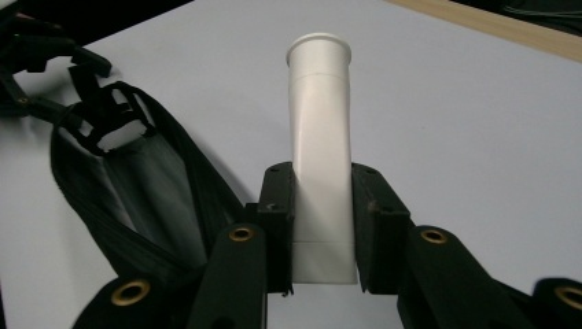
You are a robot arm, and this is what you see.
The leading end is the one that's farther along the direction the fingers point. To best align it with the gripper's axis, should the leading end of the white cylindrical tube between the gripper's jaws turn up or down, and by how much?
turn it 53° down

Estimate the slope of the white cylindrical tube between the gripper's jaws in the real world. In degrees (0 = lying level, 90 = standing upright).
18°

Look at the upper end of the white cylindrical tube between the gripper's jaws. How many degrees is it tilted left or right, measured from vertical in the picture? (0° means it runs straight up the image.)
3° left

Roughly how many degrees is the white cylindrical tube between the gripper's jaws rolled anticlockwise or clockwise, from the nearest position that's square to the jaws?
1° anticlockwise

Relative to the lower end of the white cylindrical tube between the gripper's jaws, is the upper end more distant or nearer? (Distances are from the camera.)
more distant

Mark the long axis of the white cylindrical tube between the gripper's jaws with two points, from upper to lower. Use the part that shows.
(313,34) and (326,283)

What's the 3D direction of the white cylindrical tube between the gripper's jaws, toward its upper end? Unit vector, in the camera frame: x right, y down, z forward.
[-0.02, -0.94, 0.34]

